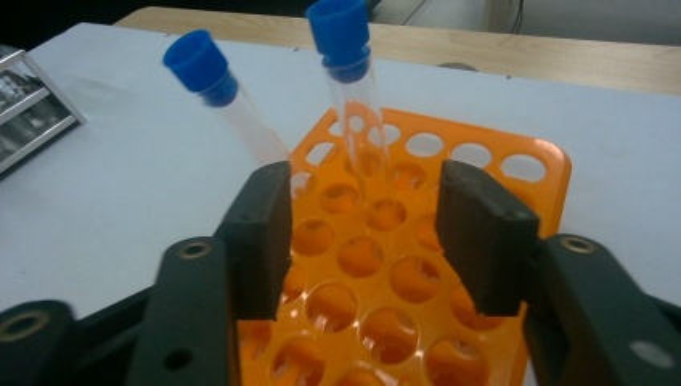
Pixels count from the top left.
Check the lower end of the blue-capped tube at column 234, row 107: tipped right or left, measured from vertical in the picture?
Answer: right
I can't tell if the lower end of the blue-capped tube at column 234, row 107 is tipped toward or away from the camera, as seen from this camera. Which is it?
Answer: away
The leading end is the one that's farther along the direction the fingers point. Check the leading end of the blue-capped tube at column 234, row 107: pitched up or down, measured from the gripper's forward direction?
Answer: down
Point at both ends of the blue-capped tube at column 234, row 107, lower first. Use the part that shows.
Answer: column 282, row 165 and column 179, row 39
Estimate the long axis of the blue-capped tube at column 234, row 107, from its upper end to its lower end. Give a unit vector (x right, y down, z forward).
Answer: x=0.26, y=0.43, z=0.86
